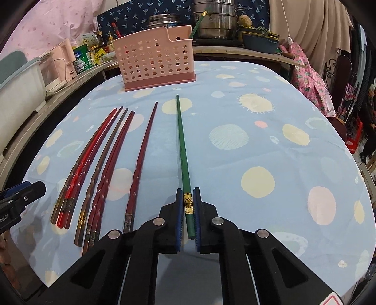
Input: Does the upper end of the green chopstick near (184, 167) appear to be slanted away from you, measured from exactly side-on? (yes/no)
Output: yes
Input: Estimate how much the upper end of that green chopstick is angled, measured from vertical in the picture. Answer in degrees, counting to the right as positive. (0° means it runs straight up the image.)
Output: -6
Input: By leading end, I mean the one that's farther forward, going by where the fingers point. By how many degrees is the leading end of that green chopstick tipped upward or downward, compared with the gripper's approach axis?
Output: 32° up
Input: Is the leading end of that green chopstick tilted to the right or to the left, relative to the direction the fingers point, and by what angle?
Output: 7° left
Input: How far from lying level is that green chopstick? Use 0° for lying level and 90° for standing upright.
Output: 2°
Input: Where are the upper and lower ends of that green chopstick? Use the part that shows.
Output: (177, 94) and (192, 239)
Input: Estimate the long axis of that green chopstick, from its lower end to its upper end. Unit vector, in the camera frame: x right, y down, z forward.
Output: x=-0.10, y=-0.71, z=0.70
